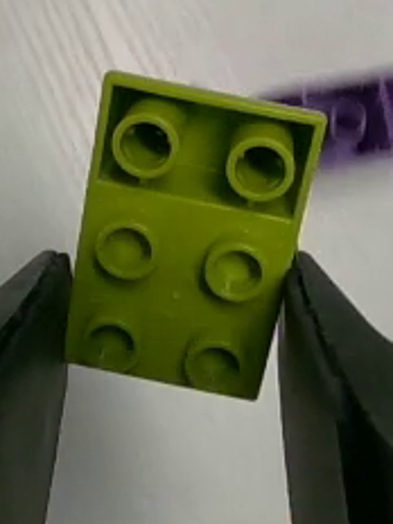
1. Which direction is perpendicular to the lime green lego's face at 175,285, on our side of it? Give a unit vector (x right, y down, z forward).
x=-0.08, y=0.40, z=-0.91
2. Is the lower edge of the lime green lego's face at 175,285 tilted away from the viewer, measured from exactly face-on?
yes
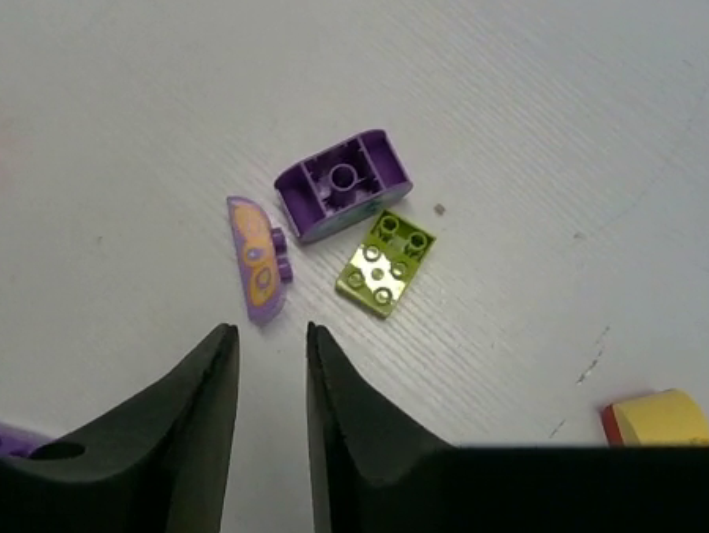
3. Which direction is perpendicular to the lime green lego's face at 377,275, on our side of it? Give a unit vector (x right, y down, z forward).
x=0.00, y=-0.11, z=-0.99
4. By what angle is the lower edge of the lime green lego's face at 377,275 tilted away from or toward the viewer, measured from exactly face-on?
6° toward the viewer
